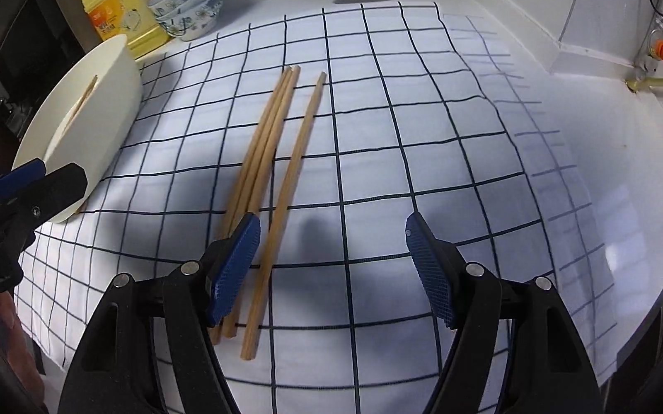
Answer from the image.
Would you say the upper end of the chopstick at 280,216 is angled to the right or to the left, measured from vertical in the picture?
right
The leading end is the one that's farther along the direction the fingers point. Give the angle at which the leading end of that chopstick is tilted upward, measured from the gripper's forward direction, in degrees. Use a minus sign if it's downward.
43
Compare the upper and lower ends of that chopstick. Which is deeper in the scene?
upper
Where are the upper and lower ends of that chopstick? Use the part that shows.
324,72 and 245,359
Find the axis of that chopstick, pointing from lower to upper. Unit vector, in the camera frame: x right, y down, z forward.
x=0.18, y=-0.92, z=0.36
